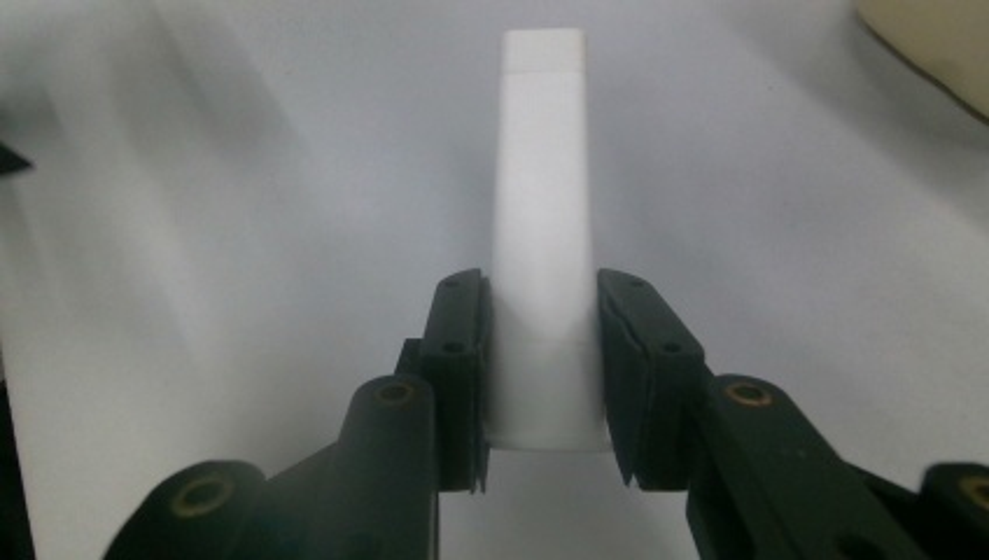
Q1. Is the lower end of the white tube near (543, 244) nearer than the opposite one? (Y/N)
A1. Y

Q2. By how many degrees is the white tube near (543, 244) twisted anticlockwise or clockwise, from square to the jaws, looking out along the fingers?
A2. 0 degrees

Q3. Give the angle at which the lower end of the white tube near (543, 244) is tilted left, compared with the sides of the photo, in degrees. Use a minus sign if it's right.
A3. -1

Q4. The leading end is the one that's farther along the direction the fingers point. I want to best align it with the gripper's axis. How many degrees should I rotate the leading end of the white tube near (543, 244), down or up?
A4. turn it down by 59 degrees

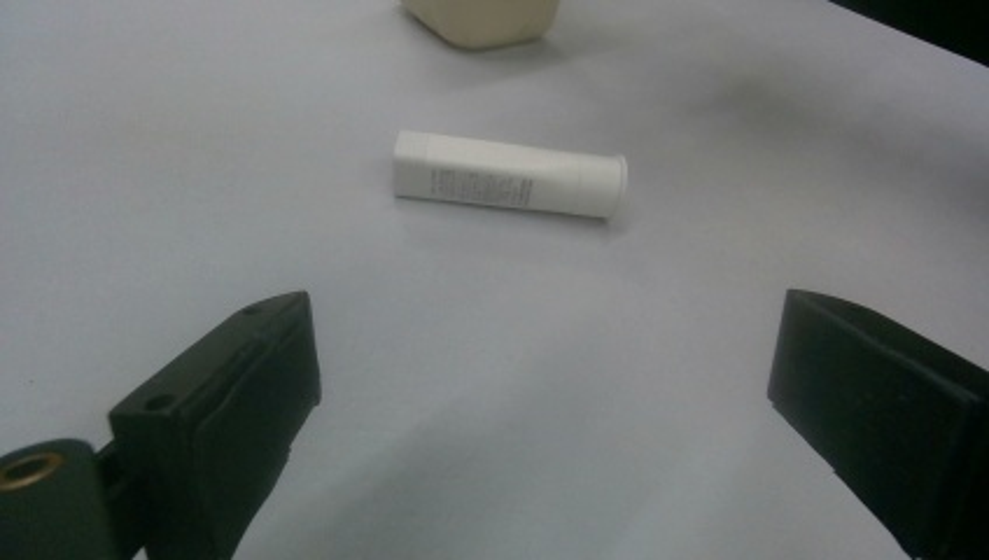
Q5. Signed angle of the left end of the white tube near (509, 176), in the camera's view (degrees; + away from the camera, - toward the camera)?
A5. -4

